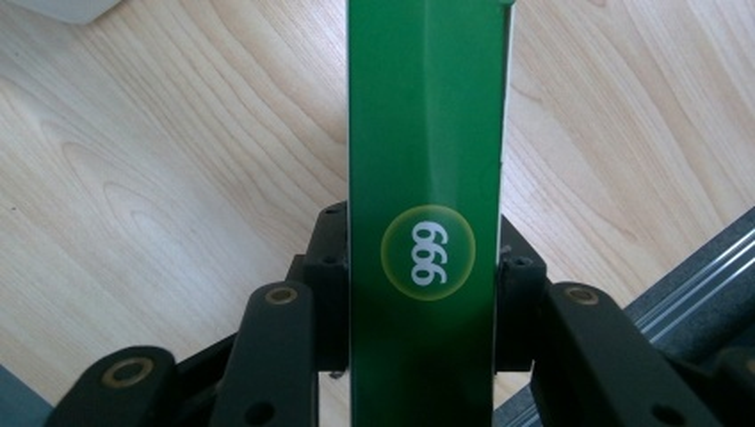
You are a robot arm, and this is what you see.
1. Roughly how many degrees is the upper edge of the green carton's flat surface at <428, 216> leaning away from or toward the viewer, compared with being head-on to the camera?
toward by 8 degrees
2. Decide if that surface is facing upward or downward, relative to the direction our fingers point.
up
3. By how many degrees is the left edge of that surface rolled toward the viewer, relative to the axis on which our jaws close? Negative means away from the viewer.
-3
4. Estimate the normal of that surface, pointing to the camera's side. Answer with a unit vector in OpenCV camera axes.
(-0.04, 0.13, -0.99)
